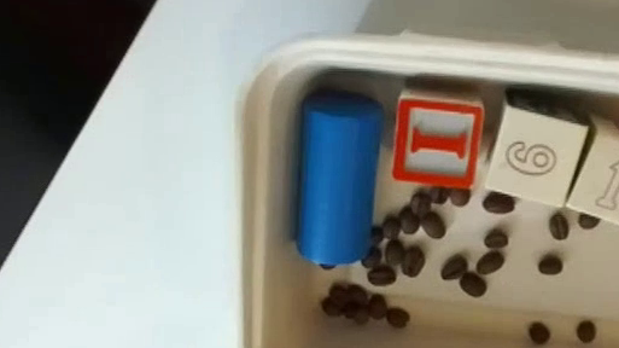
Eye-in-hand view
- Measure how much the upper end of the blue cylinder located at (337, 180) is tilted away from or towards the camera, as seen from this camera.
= Towards the camera by 22°
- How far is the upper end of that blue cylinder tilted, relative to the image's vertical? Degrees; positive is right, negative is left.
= 3
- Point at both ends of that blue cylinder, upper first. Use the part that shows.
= (341, 90) and (332, 268)
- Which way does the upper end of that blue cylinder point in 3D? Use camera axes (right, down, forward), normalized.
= x=0.04, y=-0.93, z=-0.36
